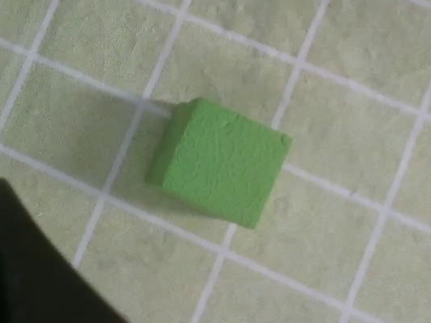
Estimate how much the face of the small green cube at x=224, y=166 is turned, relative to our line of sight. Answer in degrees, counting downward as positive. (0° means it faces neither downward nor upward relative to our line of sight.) -1
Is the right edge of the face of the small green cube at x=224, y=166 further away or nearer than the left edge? Further away
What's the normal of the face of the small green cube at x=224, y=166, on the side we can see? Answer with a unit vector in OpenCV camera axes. (0.25, -0.02, -0.97)
